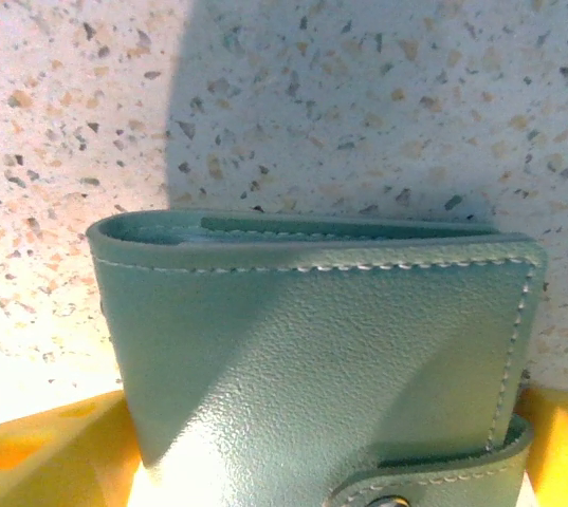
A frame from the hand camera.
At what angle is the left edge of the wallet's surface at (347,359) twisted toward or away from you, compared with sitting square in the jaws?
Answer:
Toward me by 5 degrees.
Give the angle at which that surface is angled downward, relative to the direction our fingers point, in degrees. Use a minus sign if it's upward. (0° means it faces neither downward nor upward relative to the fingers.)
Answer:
-4
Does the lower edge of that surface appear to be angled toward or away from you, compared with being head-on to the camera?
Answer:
Away from me.
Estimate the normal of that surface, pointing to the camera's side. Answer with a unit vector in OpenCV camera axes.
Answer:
x=-0.02, y=0.37, z=-0.93
